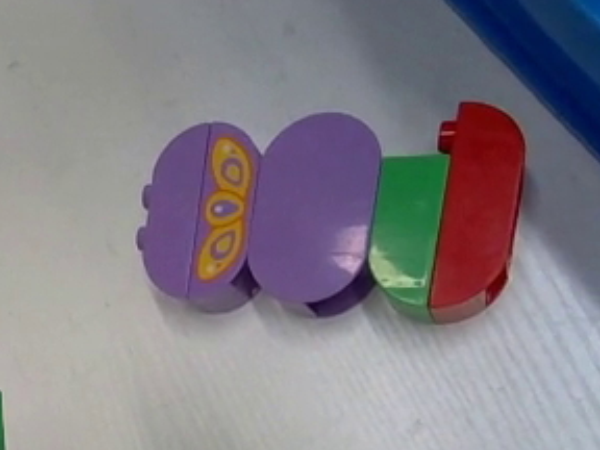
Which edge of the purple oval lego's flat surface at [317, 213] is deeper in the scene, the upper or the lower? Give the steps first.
Normal (right, down, forward): x=-0.20, y=-0.26, z=-0.95
Result: Upper
